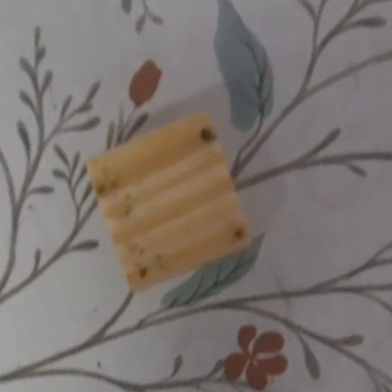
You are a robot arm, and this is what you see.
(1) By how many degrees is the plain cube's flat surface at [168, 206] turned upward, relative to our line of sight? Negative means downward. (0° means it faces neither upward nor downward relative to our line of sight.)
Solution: 7
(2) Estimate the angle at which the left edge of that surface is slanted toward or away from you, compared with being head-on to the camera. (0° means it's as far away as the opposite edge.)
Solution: Away from me by 4°.
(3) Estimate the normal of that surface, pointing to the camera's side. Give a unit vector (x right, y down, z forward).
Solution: (-0.02, -0.14, -0.99)
